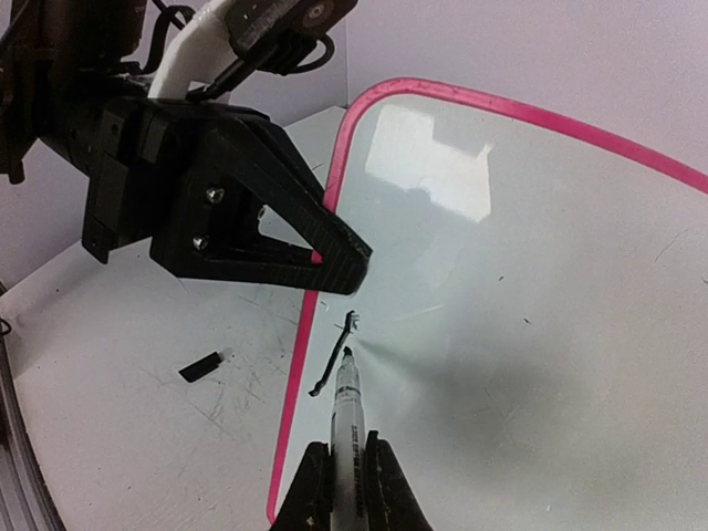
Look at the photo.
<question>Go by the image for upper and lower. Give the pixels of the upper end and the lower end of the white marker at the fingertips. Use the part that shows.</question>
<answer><346, 347> and <348, 530></answer>
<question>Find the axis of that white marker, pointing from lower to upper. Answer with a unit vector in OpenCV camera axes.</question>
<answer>[-0.02, -0.28, 0.96]</answer>
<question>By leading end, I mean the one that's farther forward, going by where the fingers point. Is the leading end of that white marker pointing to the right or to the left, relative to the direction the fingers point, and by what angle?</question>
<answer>0°</answer>
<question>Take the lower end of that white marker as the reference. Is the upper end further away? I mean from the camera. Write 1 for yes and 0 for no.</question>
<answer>1</answer>
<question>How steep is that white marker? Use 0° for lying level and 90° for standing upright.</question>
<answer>30°</answer>
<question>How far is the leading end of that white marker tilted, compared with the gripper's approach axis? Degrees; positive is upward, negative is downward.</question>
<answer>-10</answer>
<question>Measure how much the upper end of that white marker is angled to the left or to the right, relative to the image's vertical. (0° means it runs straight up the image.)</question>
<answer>To the left by 1°</answer>
